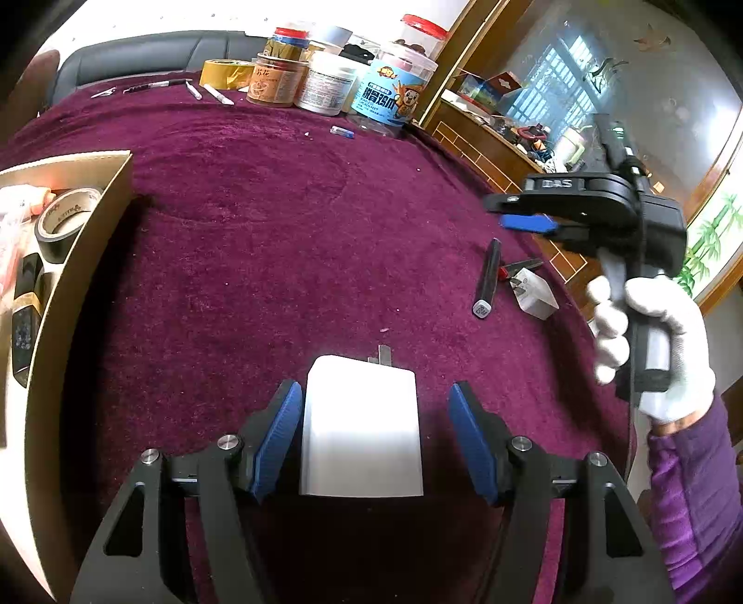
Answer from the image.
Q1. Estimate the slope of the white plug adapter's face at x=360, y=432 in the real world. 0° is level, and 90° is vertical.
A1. 4°.

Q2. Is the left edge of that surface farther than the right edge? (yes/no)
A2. No.

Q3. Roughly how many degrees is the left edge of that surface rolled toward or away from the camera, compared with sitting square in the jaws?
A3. 20° toward the camera.

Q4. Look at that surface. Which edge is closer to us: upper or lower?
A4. The lower edge.

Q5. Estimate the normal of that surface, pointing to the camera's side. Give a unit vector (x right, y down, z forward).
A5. x=0.35, y=-0.62, z=-0.70

